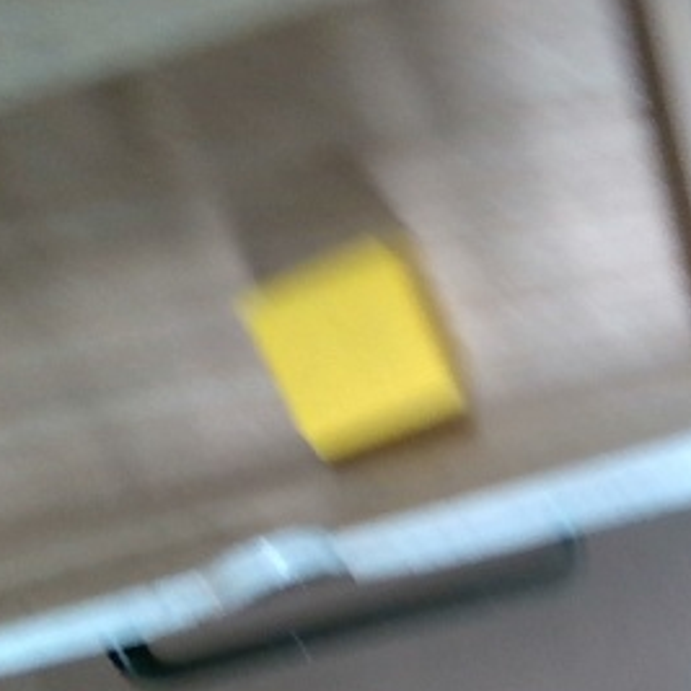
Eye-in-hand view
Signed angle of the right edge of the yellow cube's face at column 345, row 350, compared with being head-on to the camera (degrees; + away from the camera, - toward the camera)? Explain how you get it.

Normal (right, down, forward): [-0.26, 0.18, -0.95]
Result: -15

